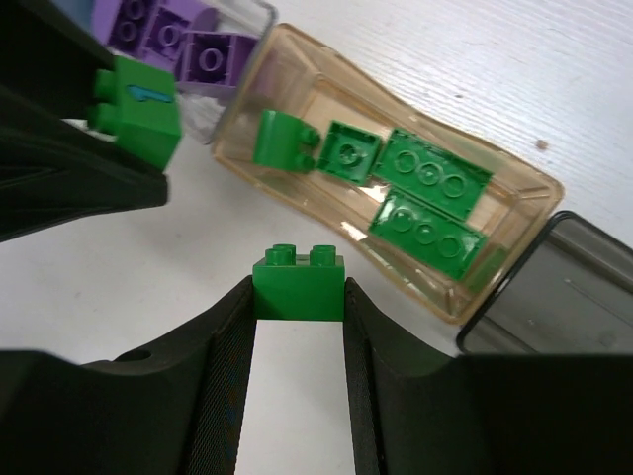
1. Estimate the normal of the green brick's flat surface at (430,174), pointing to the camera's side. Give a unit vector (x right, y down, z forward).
[-0.34, 0.10, -0.94]
